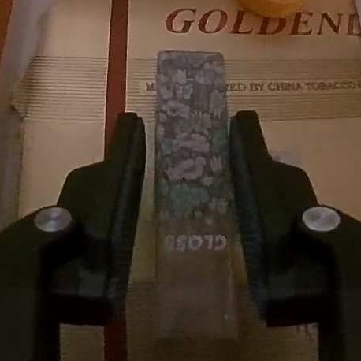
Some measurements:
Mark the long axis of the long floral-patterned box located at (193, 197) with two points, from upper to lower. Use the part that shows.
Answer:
(188, 49) and (198, 342)
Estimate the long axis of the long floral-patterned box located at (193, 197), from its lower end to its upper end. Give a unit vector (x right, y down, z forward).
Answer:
[-0.02, -0.96, 0.29]
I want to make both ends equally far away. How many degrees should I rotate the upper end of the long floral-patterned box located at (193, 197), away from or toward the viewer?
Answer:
Turn it 16 deg toward the viewer
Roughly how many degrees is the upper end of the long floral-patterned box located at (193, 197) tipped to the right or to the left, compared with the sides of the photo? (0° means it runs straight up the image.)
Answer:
2 deg left
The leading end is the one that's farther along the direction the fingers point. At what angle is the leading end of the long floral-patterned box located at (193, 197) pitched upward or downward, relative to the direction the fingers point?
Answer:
37 deg up
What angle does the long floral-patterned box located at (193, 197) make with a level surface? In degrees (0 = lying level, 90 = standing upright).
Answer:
3 deg
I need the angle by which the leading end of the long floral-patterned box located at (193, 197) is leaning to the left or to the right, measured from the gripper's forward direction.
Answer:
2 deg left
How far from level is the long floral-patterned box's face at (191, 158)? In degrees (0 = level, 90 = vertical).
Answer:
5 deg
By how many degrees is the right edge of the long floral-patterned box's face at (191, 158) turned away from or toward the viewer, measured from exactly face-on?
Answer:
3 deg away
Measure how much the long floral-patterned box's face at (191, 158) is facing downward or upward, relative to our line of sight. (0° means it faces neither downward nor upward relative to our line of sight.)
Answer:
20 deg up
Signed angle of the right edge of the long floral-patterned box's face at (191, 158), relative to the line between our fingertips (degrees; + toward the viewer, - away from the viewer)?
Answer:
-2
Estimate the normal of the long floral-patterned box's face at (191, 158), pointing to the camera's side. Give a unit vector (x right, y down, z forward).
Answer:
[0.03, -0.31, -0.95]
